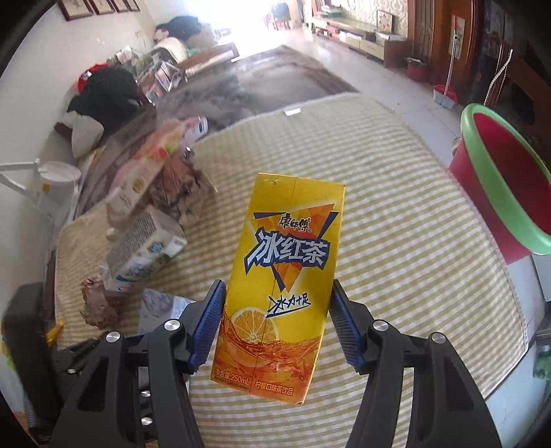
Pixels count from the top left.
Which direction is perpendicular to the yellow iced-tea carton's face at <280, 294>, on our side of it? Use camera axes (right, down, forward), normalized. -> (-0.14, -0.39, -0.91)
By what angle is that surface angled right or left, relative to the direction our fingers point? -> 10 degrees left.
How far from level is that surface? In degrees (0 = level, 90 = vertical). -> 6 degrees.
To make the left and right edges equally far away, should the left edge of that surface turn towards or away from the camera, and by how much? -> Turn it 7 degrees towards the camera.
